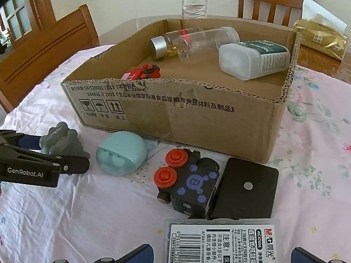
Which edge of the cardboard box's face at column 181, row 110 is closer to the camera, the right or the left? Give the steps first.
Normal (right, down, forward): [-0.43, 0.66, -0.61]
Result: Right

